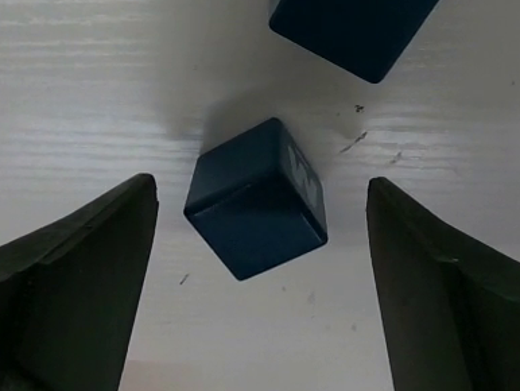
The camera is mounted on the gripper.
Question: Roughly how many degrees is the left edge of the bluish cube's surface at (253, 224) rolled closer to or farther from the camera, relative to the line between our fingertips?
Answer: 3 deg closer to the camera.

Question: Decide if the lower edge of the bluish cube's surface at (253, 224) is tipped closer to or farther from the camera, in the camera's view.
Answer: Farther from the camera.

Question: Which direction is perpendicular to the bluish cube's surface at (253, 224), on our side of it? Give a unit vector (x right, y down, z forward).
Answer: [0.00, 0.56, -0.83]

